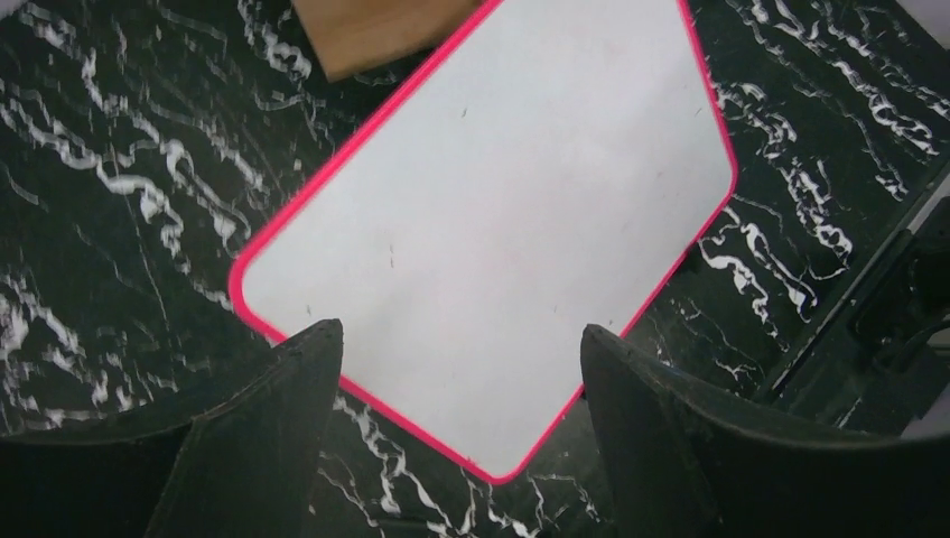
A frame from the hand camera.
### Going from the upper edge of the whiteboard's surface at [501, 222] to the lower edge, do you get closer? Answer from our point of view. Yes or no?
no

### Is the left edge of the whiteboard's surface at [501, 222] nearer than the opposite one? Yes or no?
yes

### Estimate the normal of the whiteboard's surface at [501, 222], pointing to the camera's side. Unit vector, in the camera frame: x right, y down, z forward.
(0.55, 0.28, -0.79)

